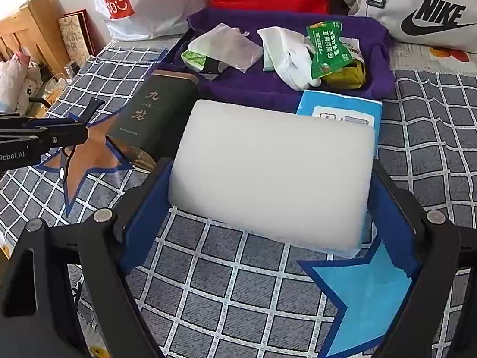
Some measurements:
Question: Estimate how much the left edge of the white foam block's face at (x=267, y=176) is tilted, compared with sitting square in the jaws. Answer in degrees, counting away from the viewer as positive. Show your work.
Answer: Normal (right, down, forward): (-0.23, -0.14, -0.96)
Line between the fingertips: (0.99, 0.02, -0.11)
Result: 7

